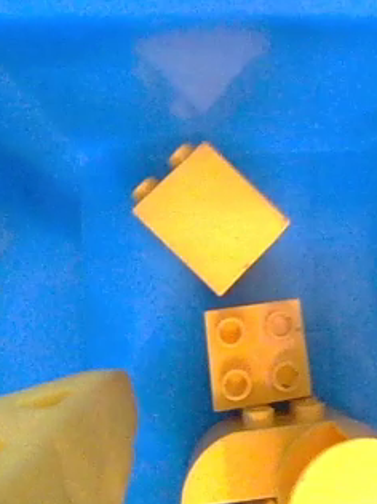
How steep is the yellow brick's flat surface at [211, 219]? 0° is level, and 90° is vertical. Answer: 1°.
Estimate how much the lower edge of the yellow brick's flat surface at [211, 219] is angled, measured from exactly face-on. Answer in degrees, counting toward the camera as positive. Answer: 8
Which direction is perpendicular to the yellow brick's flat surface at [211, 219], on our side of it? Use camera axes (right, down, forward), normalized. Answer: x=-0.06, y=-0.08, z=-0.99
